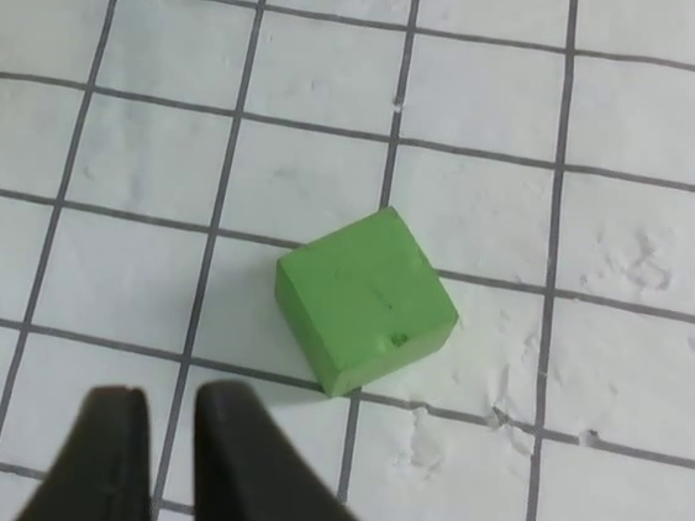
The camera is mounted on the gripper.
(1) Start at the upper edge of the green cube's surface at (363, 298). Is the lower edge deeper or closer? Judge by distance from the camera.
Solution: closer
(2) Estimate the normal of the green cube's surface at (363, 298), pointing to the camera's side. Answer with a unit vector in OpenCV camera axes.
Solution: [0.08, -0.31, -0.95]
